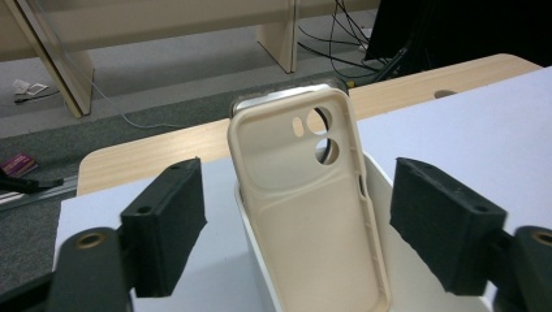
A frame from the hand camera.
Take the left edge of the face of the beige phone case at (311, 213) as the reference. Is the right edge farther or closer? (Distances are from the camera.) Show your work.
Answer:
Normal (right, down, forward): (0.32, 0.09, -0.94)
Result: Farther.
